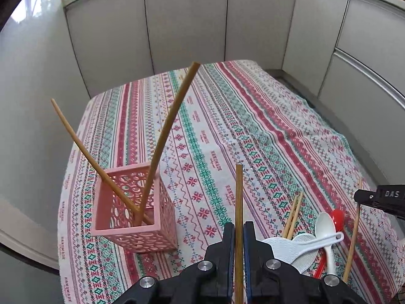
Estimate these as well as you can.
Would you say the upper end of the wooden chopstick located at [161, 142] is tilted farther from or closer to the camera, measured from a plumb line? Farther from the camera.
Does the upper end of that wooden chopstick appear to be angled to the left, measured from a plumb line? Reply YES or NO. NO
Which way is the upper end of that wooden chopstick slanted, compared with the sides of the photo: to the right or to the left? To the right.
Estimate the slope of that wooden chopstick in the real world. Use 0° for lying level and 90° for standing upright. 50 degrees.
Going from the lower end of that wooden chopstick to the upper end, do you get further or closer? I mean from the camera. Closer.
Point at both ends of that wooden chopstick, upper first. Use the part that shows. [197, 62] and [138, 226]
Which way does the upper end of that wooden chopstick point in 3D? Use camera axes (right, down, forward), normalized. x=0.39, y=-0.87, z=-0.29
